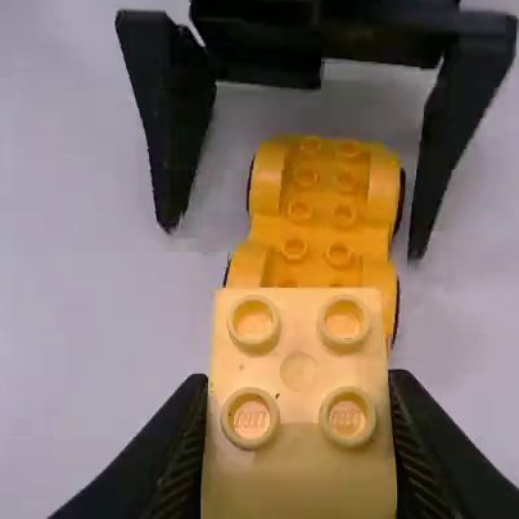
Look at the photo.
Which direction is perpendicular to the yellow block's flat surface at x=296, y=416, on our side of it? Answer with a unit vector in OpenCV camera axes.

x=-0.07, y=-0.40, z=-0.91

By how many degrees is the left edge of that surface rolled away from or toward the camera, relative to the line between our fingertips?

1° toward.

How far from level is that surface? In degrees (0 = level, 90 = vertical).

5°.

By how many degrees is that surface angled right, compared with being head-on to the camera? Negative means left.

0

